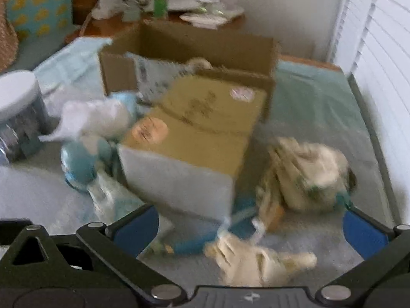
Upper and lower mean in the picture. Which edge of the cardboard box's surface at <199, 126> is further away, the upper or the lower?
upper
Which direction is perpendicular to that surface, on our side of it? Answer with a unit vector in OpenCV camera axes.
[0.03, -0.72, -0.69]
